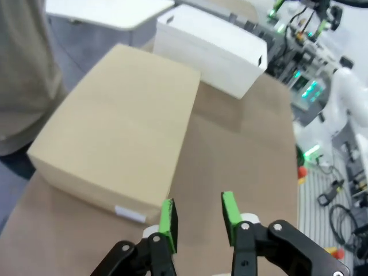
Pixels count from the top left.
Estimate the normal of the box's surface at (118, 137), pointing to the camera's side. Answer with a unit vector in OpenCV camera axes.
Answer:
[0.30, -0.57, -0.77]
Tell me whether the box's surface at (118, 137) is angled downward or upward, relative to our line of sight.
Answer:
Up.
